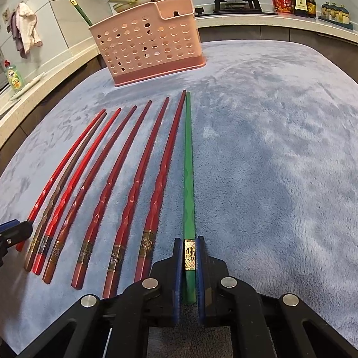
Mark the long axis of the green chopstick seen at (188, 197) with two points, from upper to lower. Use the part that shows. (187, 92) and (190, 303)
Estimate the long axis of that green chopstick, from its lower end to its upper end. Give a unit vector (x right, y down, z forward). x=0.02, y=-0.75, z=0.66
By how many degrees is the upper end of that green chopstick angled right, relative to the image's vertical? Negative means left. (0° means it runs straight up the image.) -1
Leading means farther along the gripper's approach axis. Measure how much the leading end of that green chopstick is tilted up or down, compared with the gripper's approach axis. up by 39°
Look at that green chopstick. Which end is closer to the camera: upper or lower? the lower end
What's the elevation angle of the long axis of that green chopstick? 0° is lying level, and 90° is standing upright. 2°
